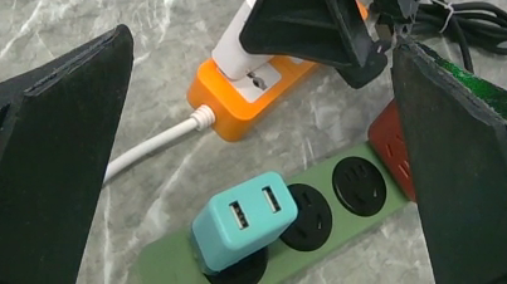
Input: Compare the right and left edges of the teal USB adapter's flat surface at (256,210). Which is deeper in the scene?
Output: right
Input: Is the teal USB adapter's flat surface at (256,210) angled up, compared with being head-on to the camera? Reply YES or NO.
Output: YES
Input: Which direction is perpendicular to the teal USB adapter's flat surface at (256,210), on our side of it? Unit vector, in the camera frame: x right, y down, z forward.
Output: x=0.27, y=-0.43, z=-0.86
